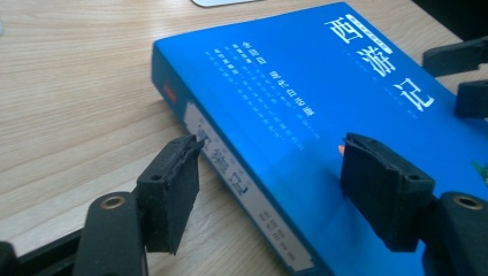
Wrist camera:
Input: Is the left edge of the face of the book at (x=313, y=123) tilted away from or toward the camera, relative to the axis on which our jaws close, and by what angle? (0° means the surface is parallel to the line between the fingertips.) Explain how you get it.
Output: Normal (right, down, forward): x=0.28, y=-0.50, z=-0.82
Line between the fingertips: x=1.00, y=0.00, z=0.00
Result: 17° toward the camera
